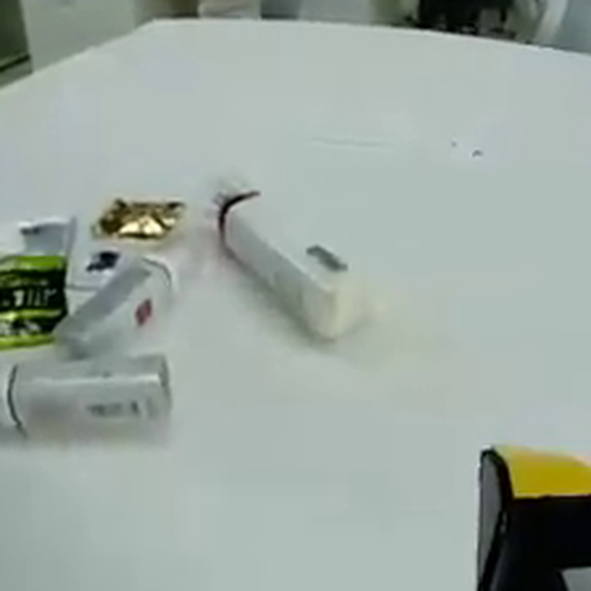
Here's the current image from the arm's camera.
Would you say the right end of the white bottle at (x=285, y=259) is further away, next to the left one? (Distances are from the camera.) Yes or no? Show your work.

Ends: right (x=354, y=328); left (x=215, y=190)
Axis, left to right (right, down, forward): (0.54, 0.57, -0.62)
Result: no

